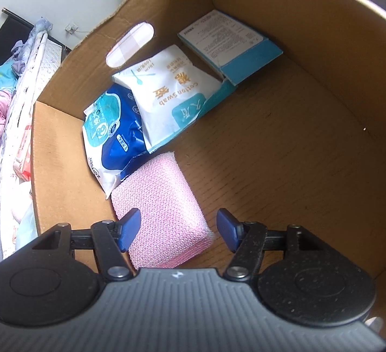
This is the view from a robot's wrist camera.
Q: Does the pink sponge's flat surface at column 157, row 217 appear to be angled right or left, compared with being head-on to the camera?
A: left
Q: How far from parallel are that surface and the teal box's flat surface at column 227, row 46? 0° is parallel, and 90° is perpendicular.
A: 8°
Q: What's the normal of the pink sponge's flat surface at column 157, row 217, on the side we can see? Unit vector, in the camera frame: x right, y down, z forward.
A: [-0.28, -0.14, -0.95]
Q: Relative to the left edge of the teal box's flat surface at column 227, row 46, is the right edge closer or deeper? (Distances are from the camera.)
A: closer
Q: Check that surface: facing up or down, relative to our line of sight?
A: up
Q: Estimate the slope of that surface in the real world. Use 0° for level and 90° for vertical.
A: 2°
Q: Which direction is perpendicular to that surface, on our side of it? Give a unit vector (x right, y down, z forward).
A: [-0.39, -0.19, -0.90]
